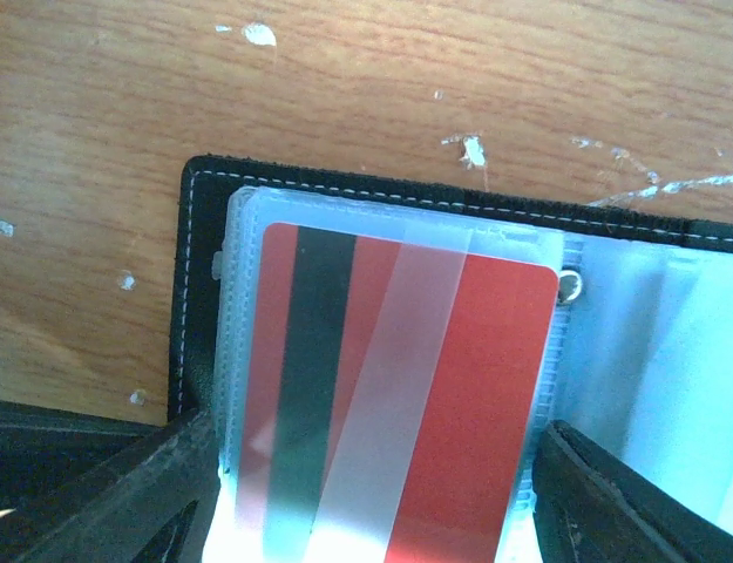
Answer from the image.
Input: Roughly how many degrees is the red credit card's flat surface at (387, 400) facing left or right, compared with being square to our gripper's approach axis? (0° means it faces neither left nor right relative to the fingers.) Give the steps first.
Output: Normal (right, down, forward): (-0.12, 0.18, -0.98)
Fingers: (0.03, -0.47, 0.88)
Result: left by 5°
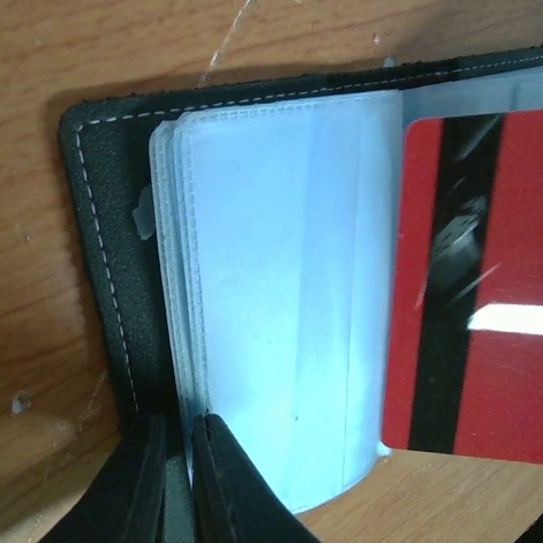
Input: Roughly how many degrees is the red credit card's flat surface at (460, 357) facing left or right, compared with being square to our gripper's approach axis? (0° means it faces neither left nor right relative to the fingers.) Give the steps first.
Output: Normal (right, down, forward): (-0.24, 0.23, -0.95)
Fingers: (-0.19, -0.41, 0.89)
Result: left by 25°
